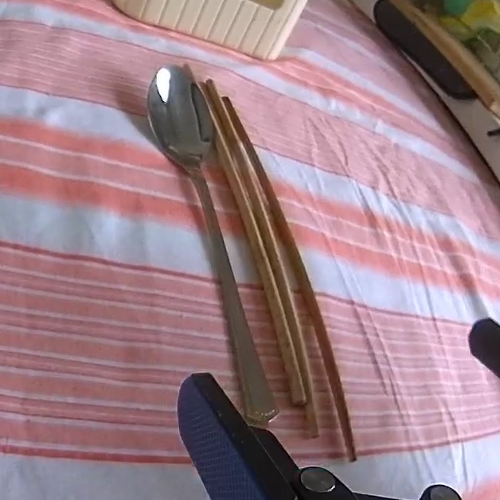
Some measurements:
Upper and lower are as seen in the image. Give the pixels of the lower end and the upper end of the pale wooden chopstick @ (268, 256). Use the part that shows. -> (310, 437) and (202, 82)
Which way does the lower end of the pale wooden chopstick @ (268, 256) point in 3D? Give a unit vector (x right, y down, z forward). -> (0.25, 0.81, -0.54)
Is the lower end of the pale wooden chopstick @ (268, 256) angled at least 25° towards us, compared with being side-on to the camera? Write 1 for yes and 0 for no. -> 1
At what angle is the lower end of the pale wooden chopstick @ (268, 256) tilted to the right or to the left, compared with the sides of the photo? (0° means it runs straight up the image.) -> 17° right.
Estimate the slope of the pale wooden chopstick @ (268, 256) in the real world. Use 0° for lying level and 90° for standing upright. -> 0°.
